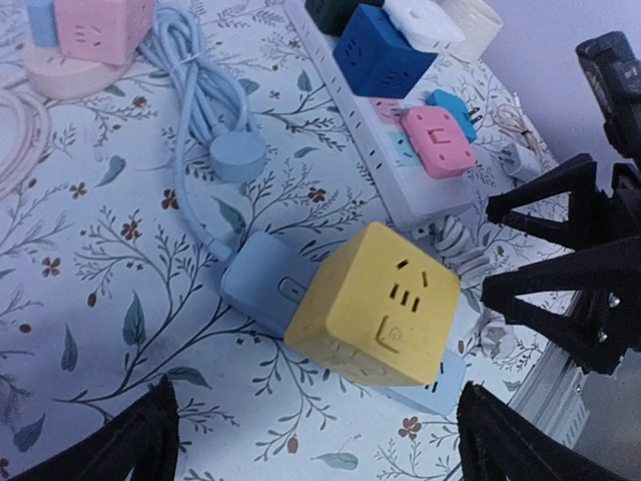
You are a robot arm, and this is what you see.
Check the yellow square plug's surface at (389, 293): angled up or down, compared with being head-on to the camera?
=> up
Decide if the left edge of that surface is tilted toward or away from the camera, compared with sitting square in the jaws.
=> toward
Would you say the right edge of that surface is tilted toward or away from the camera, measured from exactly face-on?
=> away
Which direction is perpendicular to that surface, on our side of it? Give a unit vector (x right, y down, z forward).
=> (0.37, -0.36, -0.86)
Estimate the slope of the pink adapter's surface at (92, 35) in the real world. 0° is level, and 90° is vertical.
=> 90 deg
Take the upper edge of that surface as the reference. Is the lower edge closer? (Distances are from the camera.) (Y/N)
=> N
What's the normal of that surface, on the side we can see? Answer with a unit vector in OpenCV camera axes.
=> (-0.06, 0.91, -0.41)
